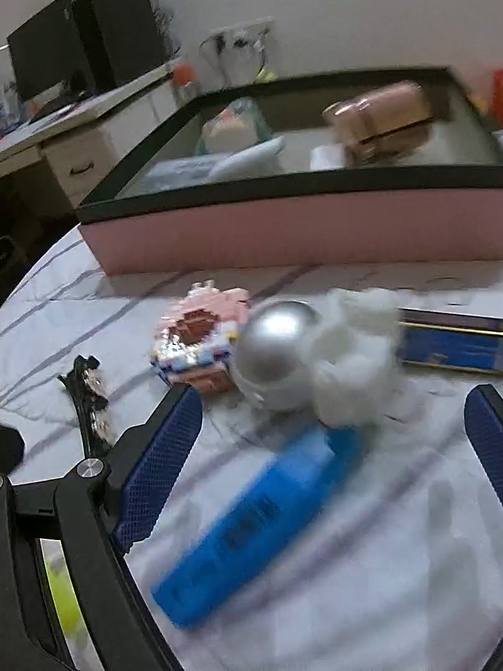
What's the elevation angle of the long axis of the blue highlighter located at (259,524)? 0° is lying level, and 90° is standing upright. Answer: 1°
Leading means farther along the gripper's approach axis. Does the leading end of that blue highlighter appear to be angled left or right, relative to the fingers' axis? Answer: right
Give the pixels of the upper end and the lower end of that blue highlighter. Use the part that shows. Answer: (348,423) and (165,616)
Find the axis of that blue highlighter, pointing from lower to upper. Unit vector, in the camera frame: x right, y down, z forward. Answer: (0.70, -0.66, 0.27)
